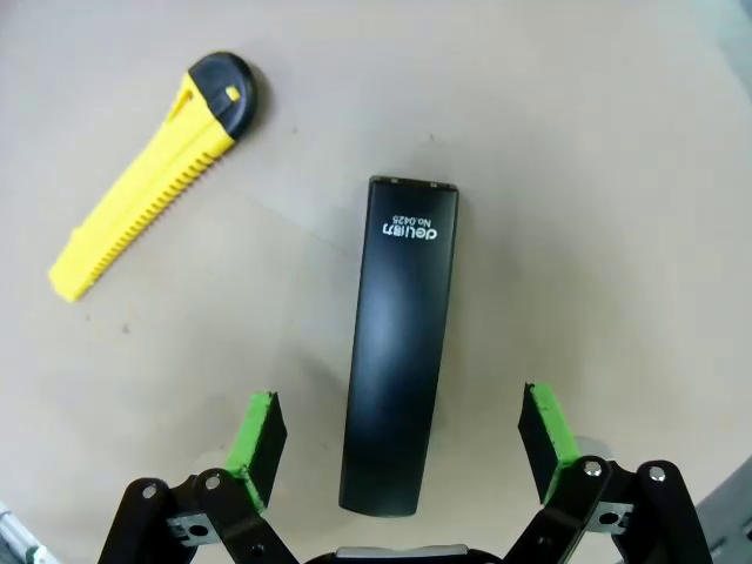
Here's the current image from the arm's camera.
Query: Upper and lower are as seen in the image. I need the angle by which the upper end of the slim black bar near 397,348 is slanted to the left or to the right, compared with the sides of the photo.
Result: Right by 7°.
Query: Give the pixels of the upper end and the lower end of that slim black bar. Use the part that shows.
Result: 415,180 and 376,515
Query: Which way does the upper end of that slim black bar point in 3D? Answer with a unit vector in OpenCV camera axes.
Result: (0.11, -0.99, -0.06)
